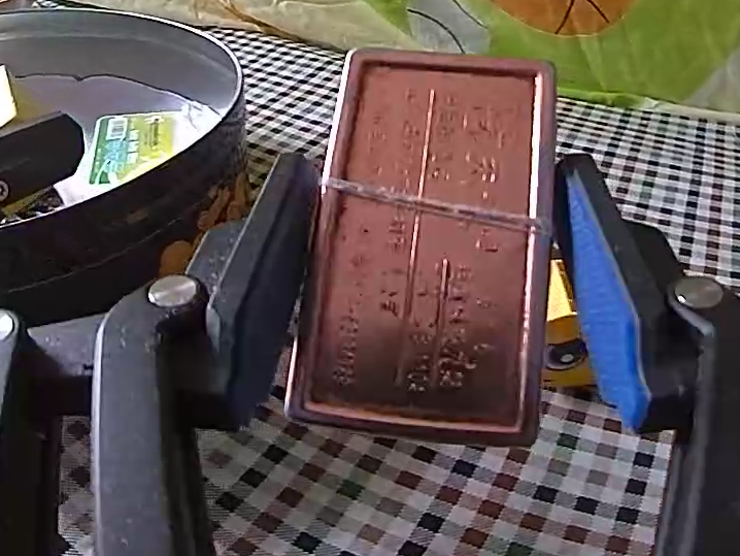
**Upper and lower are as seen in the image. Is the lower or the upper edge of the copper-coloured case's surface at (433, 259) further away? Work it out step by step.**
Normal (right, down, forward): [-0.12, -0.20, -0.97]
Result: Upper.

